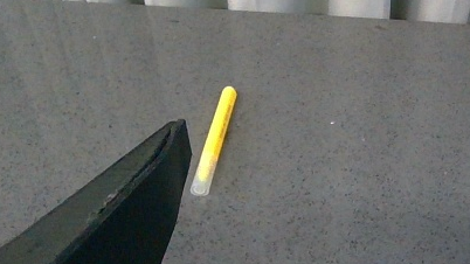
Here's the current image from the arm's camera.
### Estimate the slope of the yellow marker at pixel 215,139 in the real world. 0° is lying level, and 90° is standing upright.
3°

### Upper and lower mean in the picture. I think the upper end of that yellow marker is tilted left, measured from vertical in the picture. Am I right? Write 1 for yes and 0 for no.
0

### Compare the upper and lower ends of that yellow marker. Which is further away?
Upper

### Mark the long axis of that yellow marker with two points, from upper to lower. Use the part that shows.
231,87 and 197,195

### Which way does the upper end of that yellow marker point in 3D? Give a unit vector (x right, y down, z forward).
x=0.18, y=-0.71, z=0.68

